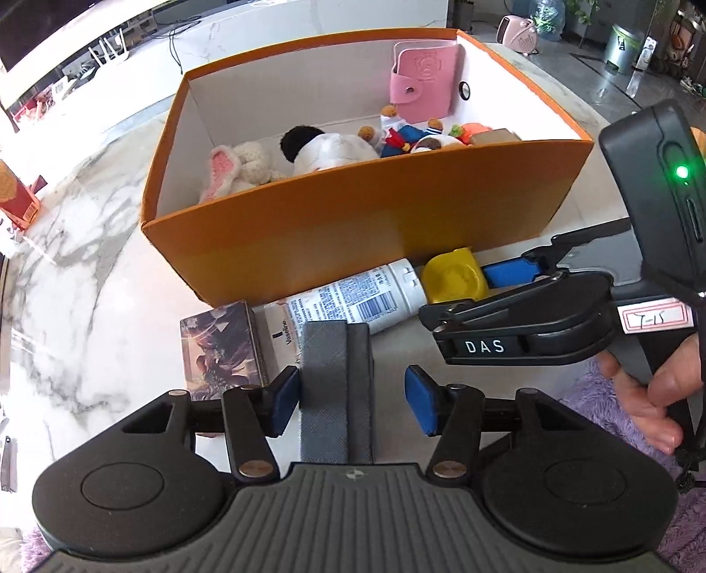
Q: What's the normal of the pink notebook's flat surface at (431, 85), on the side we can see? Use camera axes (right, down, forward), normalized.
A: (0.38, 0.82, -0.43)
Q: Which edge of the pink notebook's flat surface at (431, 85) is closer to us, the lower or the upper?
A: Upper
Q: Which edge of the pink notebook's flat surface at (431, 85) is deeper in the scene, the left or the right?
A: Right
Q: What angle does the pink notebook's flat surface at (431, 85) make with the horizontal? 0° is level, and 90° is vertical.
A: 89 deg
